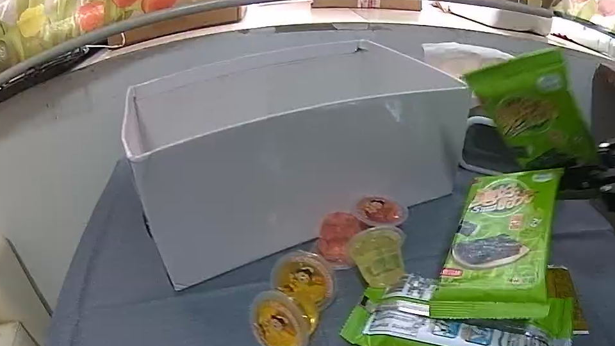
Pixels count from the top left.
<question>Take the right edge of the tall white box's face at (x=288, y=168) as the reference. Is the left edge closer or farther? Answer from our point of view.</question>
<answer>closer</answer>
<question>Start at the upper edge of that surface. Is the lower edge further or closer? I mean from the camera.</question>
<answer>further</answer>
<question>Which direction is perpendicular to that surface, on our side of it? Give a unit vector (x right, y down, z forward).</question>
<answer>x=0.40, y=0.45, z=-0.80</answer>
